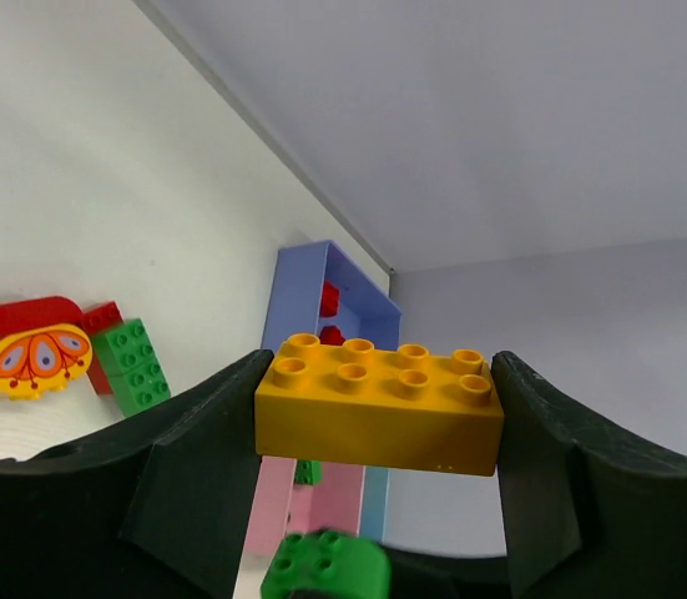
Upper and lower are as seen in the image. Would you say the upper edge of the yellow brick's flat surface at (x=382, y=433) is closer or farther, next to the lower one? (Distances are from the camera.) Closer
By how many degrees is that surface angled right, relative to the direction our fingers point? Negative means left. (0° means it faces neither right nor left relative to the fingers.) -2
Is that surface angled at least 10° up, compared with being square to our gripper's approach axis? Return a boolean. True
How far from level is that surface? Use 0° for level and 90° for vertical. 73°
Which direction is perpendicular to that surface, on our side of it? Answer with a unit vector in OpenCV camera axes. [-0.13, 0.33, -0.94]
